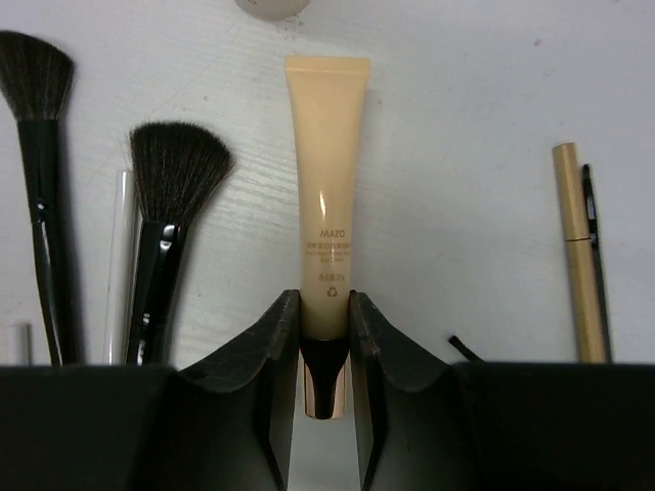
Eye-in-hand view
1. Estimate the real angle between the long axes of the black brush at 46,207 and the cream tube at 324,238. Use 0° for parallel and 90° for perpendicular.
6 degrees
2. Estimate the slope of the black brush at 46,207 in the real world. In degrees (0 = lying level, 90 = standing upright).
0 degrees
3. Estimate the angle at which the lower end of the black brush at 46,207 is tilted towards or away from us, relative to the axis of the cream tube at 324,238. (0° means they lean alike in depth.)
towards by 2 degrees
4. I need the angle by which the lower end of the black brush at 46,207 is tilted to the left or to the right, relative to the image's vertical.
right by 6 degrees
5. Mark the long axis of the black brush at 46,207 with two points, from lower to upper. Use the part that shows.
64,365 and 27,34
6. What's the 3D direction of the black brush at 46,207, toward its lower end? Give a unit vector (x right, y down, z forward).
x=0.09, y=1.00, z=0.03
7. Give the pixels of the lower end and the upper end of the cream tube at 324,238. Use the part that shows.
322,418 and 326,57
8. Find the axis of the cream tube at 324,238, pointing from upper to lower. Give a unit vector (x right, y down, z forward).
x=-0.01, y=1.00, z=-0.01
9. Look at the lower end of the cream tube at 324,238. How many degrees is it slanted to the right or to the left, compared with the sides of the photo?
left by 1 degree
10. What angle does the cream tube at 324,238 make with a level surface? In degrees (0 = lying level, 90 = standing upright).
2 degrees
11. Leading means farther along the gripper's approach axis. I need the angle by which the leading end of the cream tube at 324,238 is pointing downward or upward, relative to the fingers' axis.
up by 41 degrees
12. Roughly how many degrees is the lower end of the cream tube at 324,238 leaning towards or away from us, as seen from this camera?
towards by 1 degree
